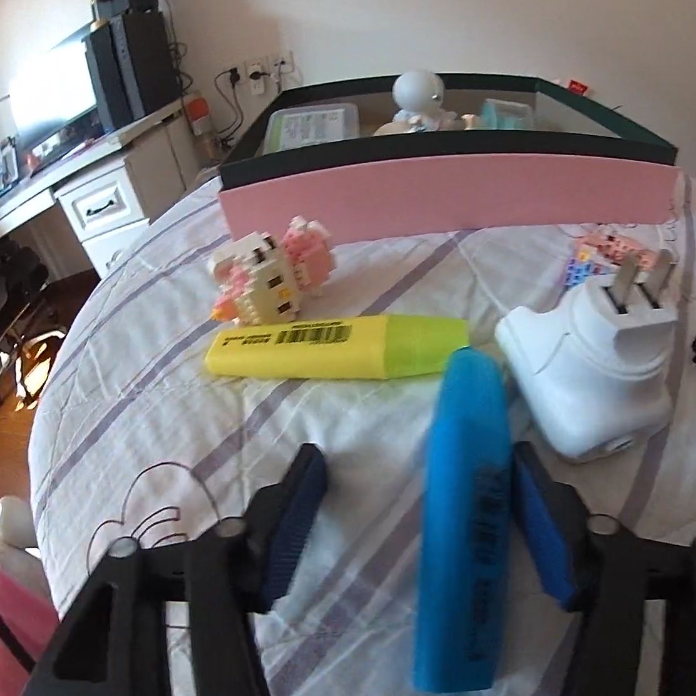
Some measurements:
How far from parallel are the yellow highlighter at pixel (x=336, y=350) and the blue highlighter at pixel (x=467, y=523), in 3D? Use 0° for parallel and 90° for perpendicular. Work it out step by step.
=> Ends: right (x=470, y=345); left (x=203, y=356)
Axis, left to right (right, down, forward): (0.97, -0.04, -0.24)
Other ends: upper (x=471, y=348); lower (x=453, y=694)
Other axis, lower to upper: (0.19, -0.81, 0.56)
Result: 86°
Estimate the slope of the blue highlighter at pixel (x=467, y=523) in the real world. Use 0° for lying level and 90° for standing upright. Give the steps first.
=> Ends: upper (x=471, y=348); lower (x=453, y=694)
Axis, lower to upper (right, down, forward): (0.19, -0.81, 0.56)
Up: (-0.16, -0.67, -0.72)
Result: 6°
